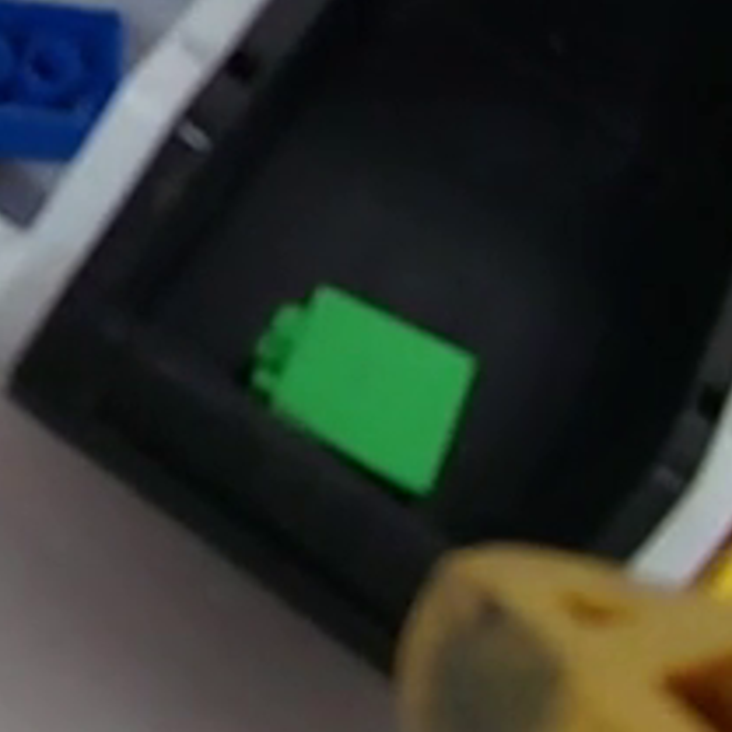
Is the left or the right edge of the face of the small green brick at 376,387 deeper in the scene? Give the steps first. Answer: Normal (right, down, forward): x=0.33, y=-0.36, z=-0.88
Result: right
